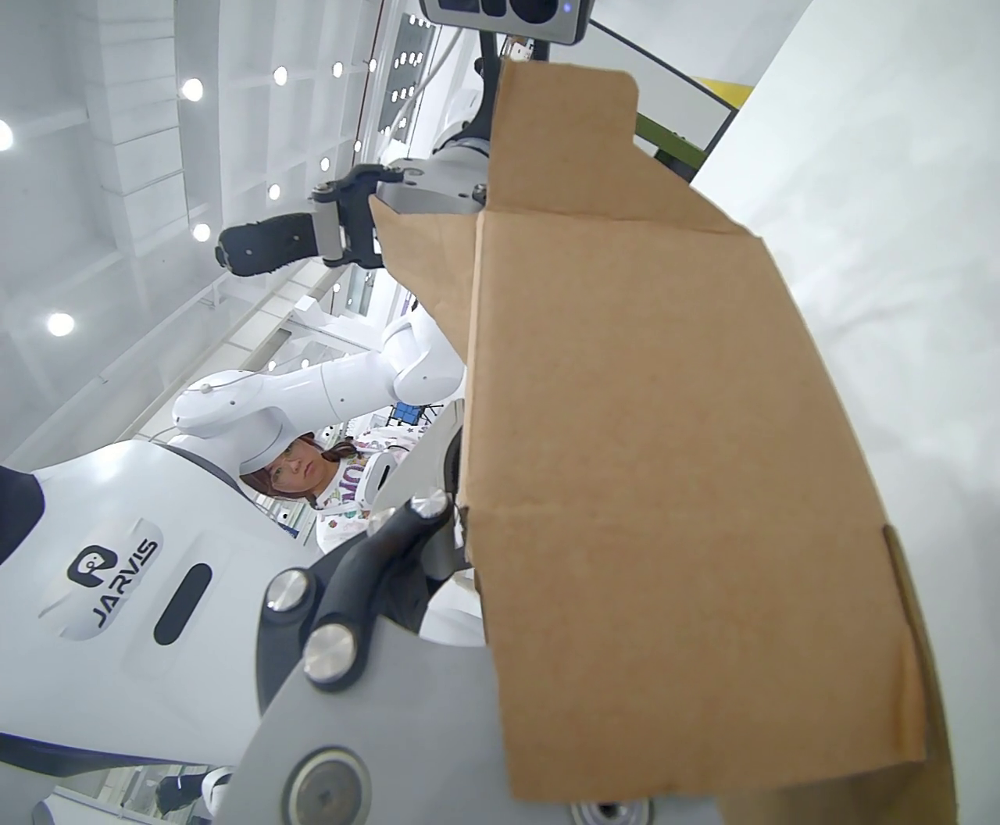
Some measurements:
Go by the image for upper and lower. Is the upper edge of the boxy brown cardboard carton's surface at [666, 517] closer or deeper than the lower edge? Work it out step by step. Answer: Normal (right, down, forward): x=0.08, y=-0.39, z=-0.92
Result: Deeper.
